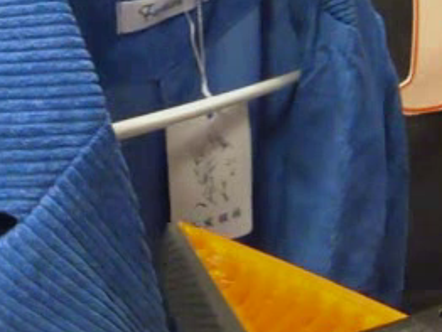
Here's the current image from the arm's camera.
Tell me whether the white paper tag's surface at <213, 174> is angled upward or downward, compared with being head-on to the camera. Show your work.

Normal (right, down, forward): [0.59, 0.27, -0.76]
Result: Down.

